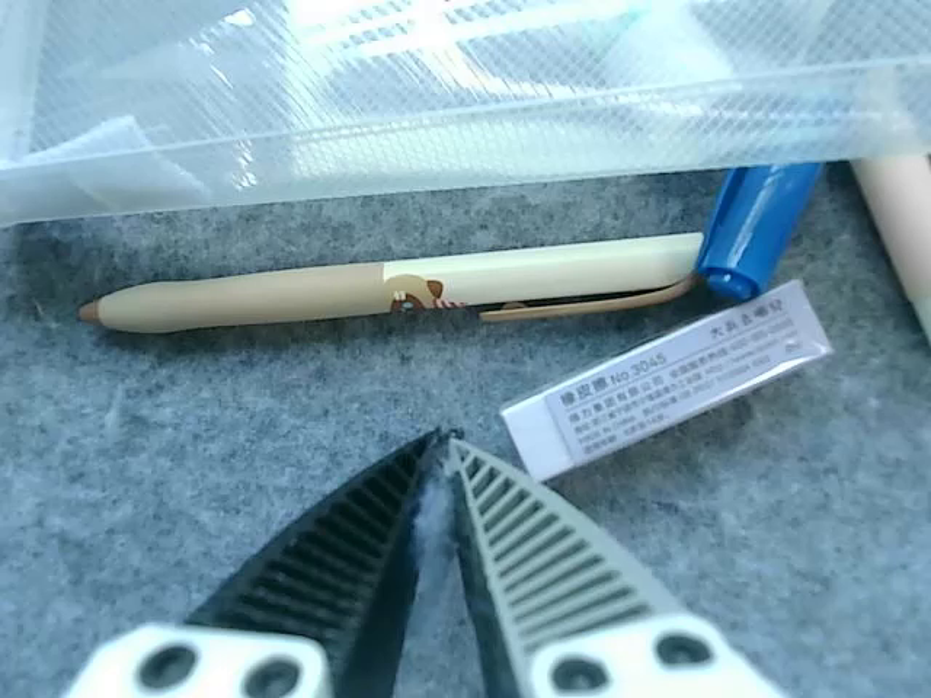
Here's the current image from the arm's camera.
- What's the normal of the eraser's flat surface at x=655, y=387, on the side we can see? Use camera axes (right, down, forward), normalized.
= (0.03, -0.06, -1.00)
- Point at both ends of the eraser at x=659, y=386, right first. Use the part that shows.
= x=817, y=312 and x=517, y=453
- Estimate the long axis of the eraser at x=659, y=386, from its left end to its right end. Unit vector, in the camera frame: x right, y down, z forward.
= (0.91, -0.42, 0.05)
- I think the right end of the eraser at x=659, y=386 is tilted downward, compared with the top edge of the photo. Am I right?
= no
